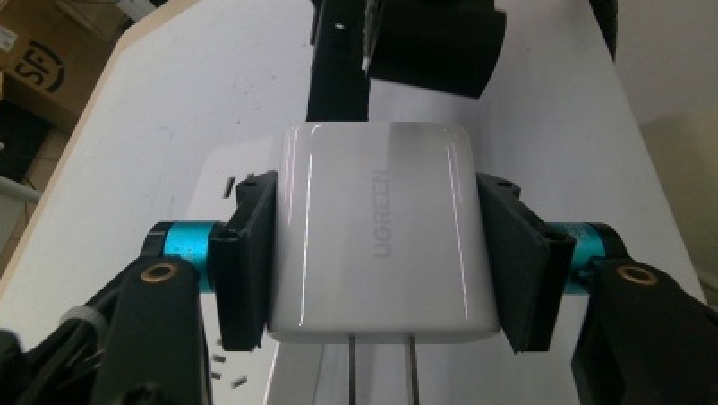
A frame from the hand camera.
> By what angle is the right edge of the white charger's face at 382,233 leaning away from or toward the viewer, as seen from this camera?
Away by 5 deg.
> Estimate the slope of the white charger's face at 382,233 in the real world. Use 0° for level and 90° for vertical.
30 deg.
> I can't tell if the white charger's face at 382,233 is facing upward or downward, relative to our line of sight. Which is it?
Up.
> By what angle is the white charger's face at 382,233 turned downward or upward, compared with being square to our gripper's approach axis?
Up by 42 deg.
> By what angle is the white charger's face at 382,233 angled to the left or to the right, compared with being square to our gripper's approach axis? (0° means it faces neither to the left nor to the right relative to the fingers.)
Left by 2 deg.
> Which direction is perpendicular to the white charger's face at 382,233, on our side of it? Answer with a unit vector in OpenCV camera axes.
x=0.02, y=-0.40, z=-0.91
